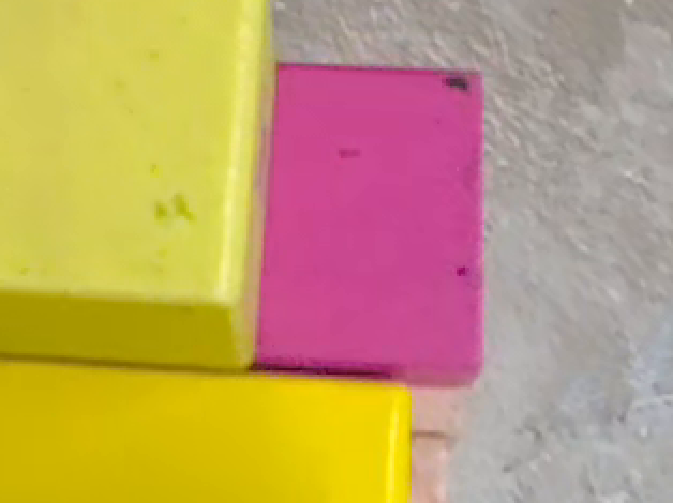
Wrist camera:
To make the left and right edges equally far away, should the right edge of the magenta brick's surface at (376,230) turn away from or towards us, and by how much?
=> Turn it towards us by 2 degrees
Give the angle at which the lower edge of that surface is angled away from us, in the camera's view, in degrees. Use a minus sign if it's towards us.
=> -11
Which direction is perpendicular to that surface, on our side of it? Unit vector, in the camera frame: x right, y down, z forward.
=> (0.01, -0.18, -0.98)
